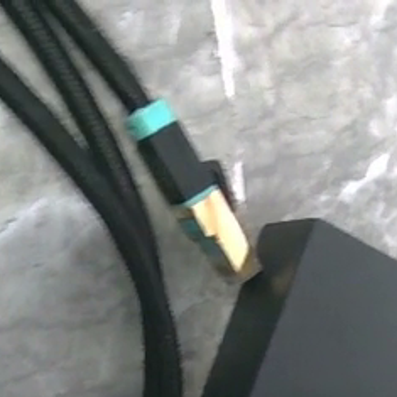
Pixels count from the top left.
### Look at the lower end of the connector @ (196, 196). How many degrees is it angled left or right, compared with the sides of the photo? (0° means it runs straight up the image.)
right by 32°

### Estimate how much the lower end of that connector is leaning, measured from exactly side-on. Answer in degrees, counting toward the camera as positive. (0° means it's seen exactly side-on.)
-16

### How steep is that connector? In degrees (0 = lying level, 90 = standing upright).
8°

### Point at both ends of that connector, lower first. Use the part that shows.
(247, 279) and (140, 108)

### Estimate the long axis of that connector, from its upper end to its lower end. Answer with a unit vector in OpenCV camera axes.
(0.52, 0.81, 0.27)

